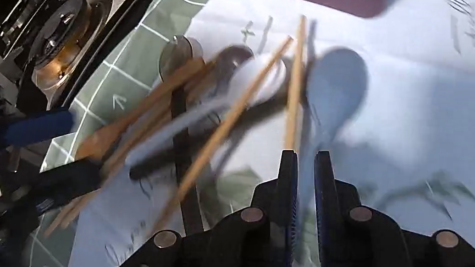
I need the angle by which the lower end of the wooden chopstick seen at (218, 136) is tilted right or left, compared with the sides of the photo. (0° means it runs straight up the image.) Left by 35°
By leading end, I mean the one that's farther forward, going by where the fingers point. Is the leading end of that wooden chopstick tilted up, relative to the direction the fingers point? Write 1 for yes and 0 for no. 1
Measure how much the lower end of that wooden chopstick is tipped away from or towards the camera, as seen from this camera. Towards the camera by 7°
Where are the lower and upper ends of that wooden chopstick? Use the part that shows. (152, 237) and (291, 37)
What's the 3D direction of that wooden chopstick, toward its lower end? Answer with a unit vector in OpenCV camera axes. x=-0.57, y=0.81, z=-0.15
